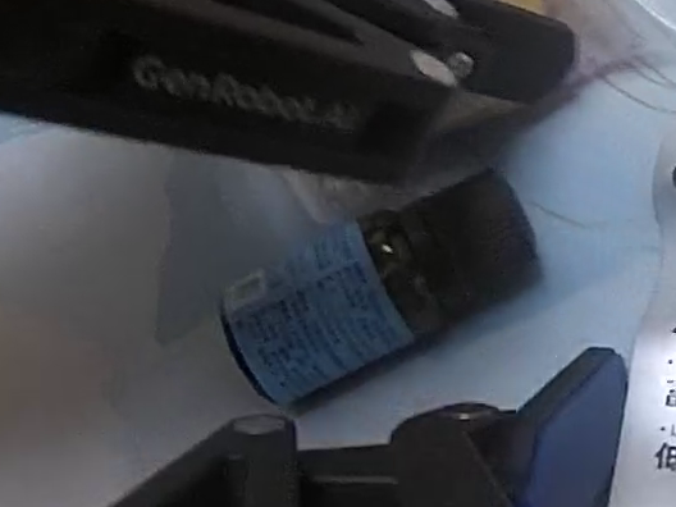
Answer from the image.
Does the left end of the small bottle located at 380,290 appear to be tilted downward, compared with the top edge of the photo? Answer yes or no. Yes
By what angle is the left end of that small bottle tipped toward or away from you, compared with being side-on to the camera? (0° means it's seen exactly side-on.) Away by 4°
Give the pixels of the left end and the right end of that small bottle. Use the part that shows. 235,361 and 527,219
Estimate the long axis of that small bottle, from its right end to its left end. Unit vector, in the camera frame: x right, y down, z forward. [-0.90, 0.42, 0.09]
